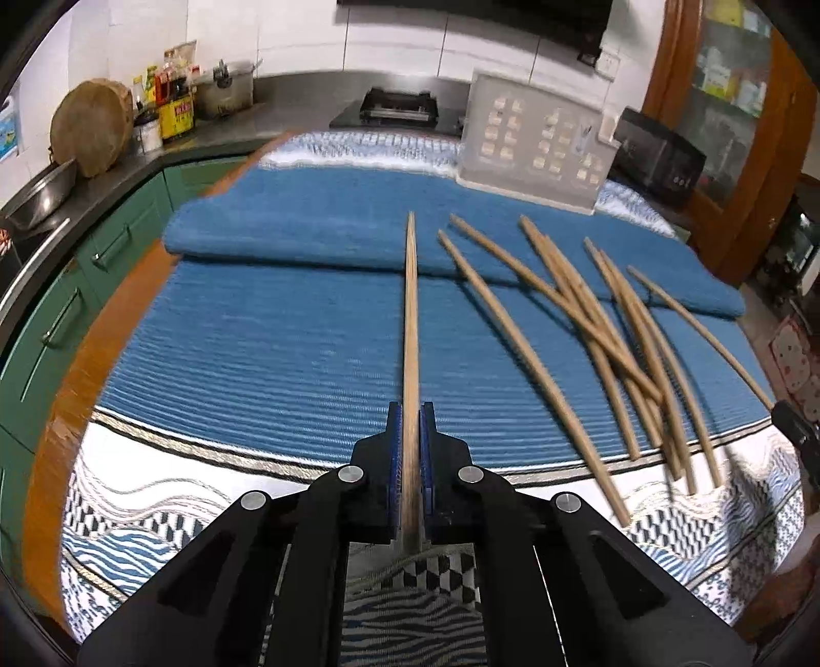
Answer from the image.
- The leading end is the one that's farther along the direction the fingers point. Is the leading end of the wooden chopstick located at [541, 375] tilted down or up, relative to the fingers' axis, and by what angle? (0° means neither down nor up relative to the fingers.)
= Up by 40 degrees.
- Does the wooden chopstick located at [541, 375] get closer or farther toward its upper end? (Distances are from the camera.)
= Farther.
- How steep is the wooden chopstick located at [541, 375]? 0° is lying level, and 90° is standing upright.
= 2 degrees.
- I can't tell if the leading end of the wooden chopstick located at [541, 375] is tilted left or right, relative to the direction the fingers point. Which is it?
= Left.
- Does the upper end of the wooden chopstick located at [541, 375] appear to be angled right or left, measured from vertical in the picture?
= Left.
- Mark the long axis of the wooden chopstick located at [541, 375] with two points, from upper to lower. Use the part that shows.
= [438, 231] and [627, 526]
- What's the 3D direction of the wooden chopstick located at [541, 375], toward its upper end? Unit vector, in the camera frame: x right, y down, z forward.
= (-0.39, -0.76, 0.52)
